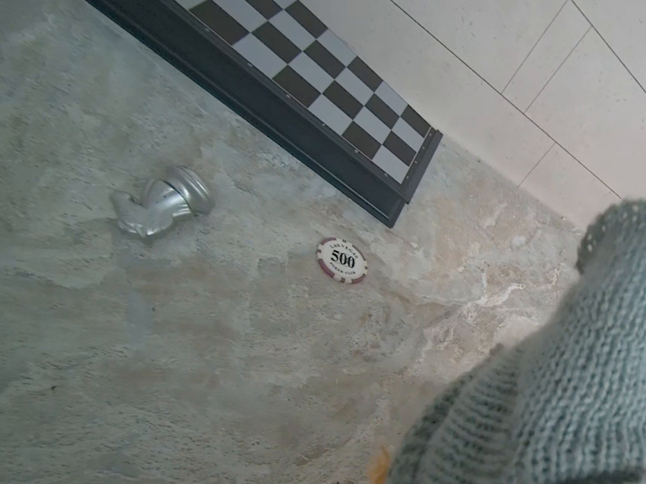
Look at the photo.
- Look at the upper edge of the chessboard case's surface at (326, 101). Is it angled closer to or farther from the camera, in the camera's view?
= farther
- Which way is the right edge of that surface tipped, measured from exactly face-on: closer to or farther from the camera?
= farther
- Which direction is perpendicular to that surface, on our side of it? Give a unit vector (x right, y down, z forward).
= x=0.33, y=-0.57, z=-0.75
